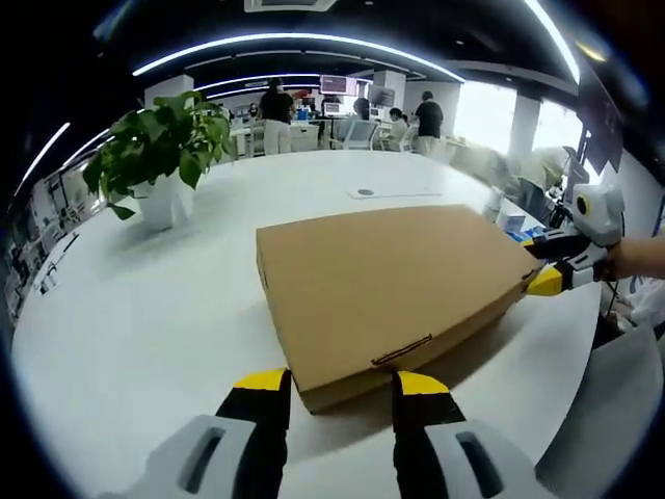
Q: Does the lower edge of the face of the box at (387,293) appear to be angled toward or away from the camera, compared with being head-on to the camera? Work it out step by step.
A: Normal (right, down, forward): x=0.02, y=-0.80, z=-0.60
Result: Toward
